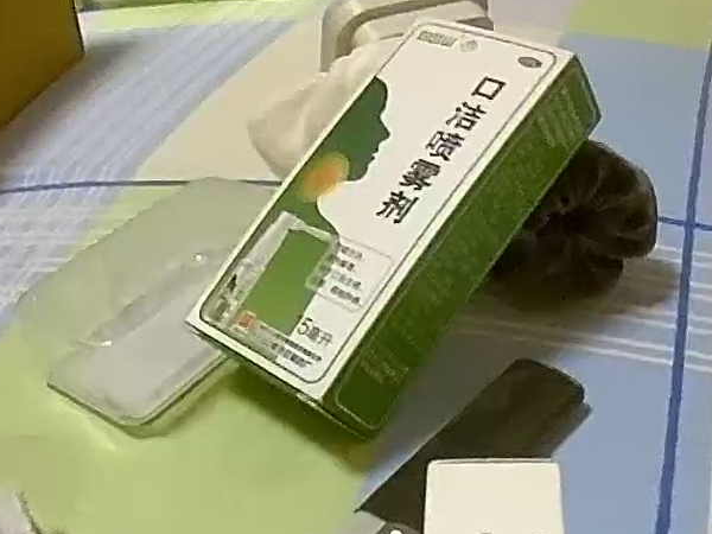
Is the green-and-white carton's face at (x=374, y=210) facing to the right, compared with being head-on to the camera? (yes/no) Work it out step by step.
Normal (right, down, forward): x=-0.44, y=-0.47, z=-0.76
Result: No
